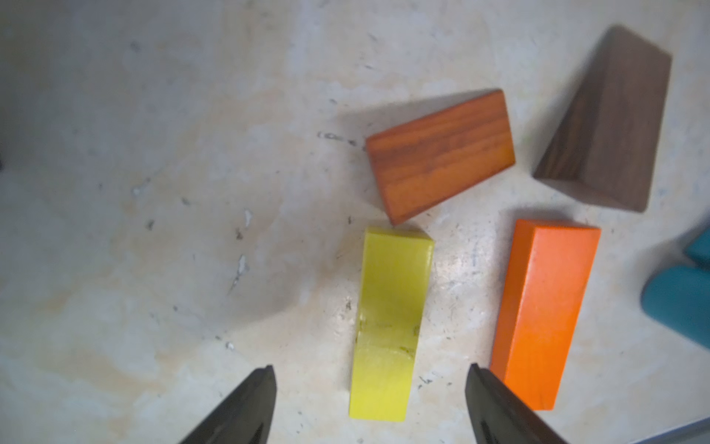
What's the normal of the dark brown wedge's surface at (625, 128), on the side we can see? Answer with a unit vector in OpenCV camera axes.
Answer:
(0.08, -0.08, -0.99)
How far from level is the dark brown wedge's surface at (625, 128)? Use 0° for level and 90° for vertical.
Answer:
18 degrees
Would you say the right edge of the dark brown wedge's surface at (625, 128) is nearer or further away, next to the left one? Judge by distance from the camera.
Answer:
Further away
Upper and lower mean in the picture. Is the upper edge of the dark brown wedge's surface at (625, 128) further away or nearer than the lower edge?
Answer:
Further away
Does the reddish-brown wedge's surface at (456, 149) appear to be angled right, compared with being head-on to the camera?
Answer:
Yes
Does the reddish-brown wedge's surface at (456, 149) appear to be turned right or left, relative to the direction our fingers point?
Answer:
Right
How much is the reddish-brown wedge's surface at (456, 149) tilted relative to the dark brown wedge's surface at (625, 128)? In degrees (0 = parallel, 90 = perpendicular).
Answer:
12 degrees
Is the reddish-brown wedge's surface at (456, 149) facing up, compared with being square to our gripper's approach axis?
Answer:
Yes
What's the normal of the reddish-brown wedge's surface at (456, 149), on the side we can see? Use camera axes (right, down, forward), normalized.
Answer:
(0.24, 0.04, -0.97)
